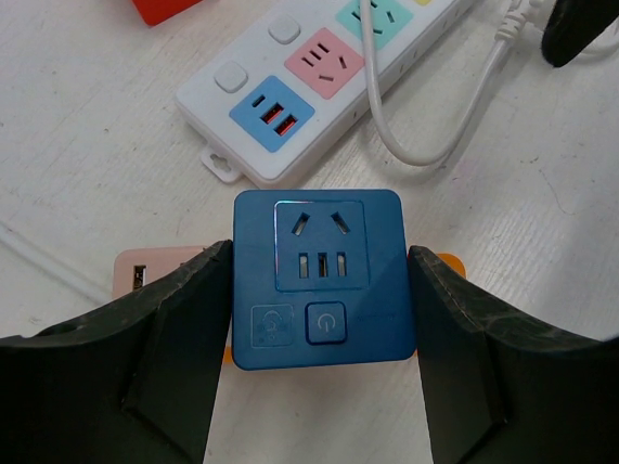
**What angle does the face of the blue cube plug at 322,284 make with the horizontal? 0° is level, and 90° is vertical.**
8 degrees

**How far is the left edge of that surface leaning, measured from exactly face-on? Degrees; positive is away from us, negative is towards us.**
-5

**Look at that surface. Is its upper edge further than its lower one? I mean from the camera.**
yes

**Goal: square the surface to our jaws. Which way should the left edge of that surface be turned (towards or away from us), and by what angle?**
turn it 7 degrees away from us

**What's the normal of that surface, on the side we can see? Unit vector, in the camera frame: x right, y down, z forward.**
(0.05, -0.29, -0.96)

